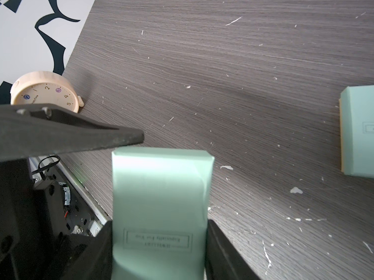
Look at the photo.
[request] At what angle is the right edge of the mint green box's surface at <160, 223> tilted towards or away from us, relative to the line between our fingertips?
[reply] 4° towards us
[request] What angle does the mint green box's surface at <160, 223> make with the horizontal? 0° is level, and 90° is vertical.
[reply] 30°
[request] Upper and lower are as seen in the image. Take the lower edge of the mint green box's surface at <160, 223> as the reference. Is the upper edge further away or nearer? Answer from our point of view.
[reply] nearer
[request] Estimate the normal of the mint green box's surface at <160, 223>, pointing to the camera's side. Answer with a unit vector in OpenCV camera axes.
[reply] (0.07, 0.07, -1.00)
